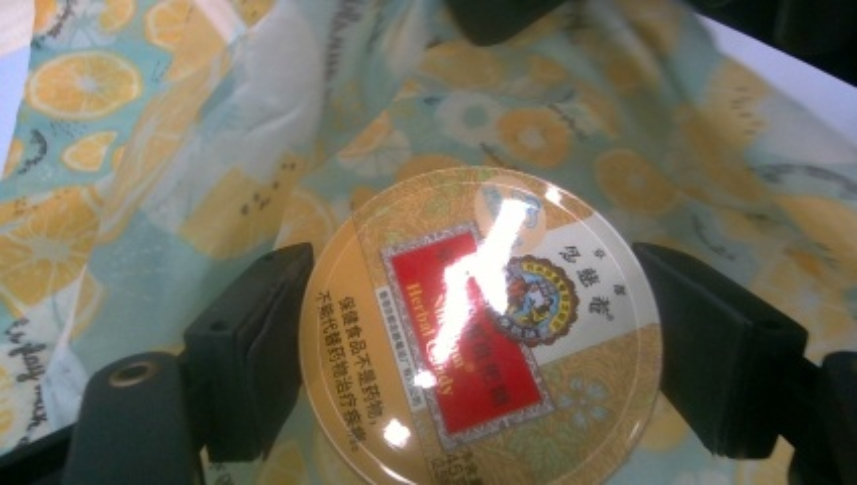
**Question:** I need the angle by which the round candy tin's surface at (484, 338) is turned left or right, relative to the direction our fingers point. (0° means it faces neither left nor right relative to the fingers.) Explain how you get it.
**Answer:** Normal (right, down, forward): x=-0.03, y=-0.40, z=-0.92
Fingers: x=0.00, y=-0.30, z=0.95
Result: 2° left

